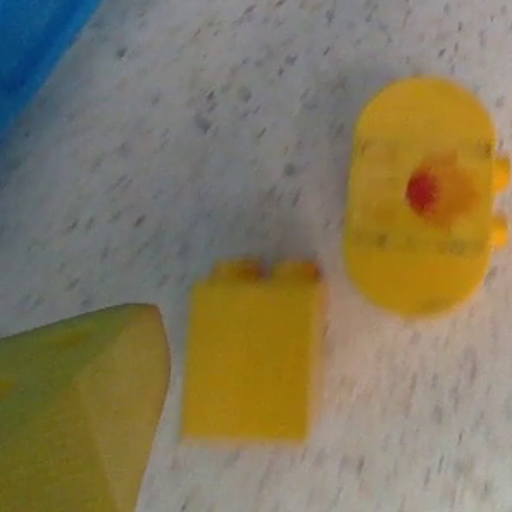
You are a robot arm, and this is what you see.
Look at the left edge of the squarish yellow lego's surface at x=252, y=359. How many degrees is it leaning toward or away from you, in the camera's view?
11 degrees away
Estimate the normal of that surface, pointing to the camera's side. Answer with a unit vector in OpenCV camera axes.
(-0.20, 0.04, -0.98)
